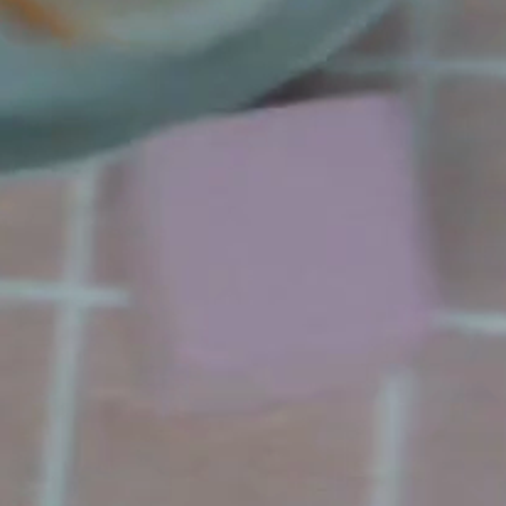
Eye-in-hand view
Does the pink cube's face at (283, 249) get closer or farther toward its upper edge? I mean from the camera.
farther
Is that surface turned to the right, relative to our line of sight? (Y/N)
Y
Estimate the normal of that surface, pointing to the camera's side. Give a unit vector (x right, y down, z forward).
(0.17, -0.30, -0.94)
